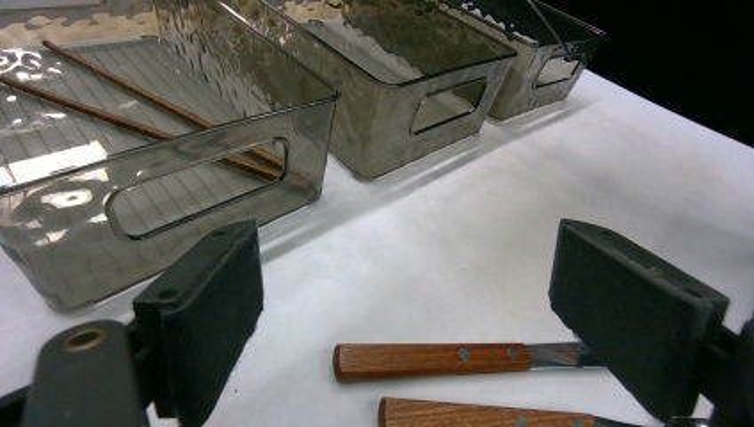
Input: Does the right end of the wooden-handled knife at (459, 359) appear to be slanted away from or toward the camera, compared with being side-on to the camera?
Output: away
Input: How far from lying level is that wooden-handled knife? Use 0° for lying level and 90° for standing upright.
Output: 1 degree
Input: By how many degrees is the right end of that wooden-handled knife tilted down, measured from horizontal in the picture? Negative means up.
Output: -2
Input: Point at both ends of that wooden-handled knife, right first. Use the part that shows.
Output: (599, 355) and (333, 363)
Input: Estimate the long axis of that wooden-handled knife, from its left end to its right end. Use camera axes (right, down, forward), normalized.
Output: [0.97, 0.06, 0.24]
